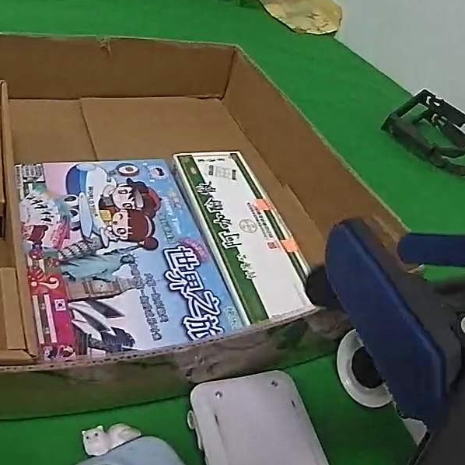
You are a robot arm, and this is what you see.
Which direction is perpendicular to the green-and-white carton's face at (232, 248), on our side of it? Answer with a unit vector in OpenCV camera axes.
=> [0.26, -0.66, -0.70]
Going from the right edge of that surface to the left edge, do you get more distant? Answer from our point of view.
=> No.
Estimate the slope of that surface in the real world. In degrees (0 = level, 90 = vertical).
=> 4°.
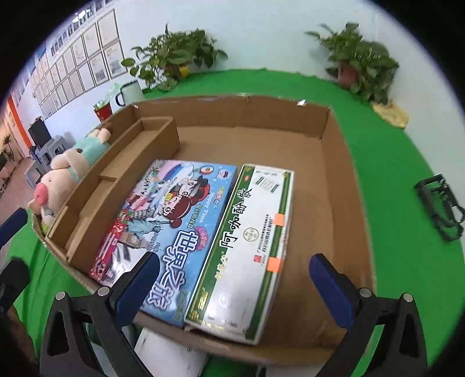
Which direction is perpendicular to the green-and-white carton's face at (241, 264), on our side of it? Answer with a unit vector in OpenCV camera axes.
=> [-0.11, -0.64, -0.76]
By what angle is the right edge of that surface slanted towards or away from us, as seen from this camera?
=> 4° towards us.
